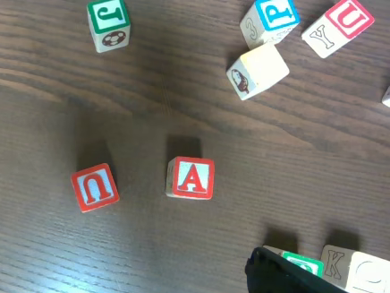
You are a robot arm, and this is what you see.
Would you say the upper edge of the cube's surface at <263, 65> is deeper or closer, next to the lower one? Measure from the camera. Deeper
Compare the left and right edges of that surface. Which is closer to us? Left
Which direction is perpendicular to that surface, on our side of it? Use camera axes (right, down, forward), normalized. x=0.27, y=-0.15, z=-0.95
